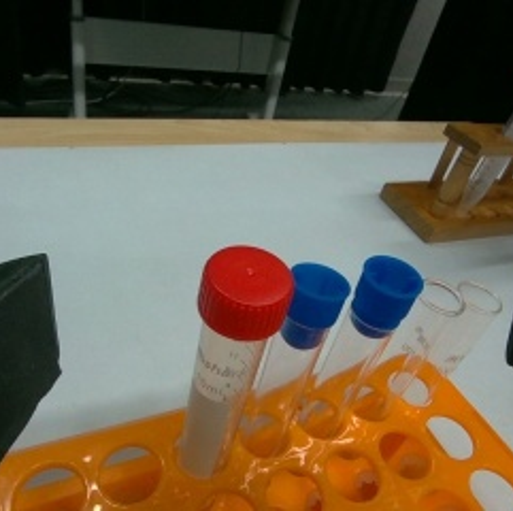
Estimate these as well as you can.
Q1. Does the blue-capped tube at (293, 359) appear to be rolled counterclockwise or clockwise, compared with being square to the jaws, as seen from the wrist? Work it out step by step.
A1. Ends: lower (257, 456); upper (328, 267)
Axis, upper to lower (right, down, forward): x=-0.18, y=0.77, z=0.62
Fingers: x=-0.04, y=-0.30, z=0.95
Result: CW

